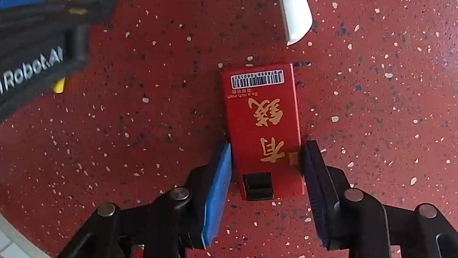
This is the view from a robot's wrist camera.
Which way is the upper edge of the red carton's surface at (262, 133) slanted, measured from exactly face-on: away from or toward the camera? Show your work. Normal (right, down, forward): [-0.15, 0.29, -0.95]
Result: toward
